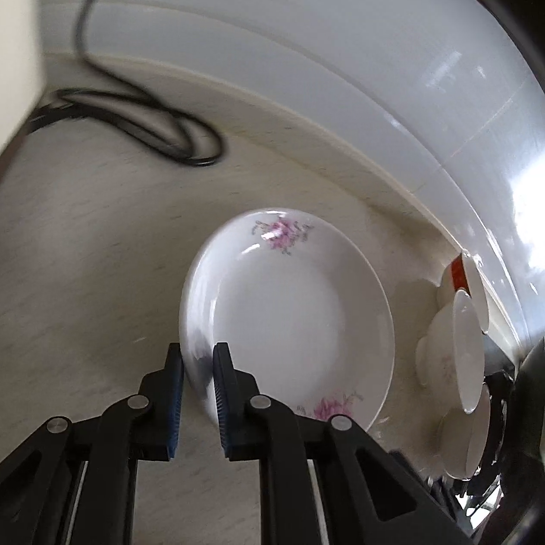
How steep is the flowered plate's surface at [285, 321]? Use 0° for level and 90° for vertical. 4°
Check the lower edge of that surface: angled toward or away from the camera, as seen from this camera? Toward
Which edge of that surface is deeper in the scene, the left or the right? The right edge
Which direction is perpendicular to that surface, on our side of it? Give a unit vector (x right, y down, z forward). [0.49, -0.30, -0.82]
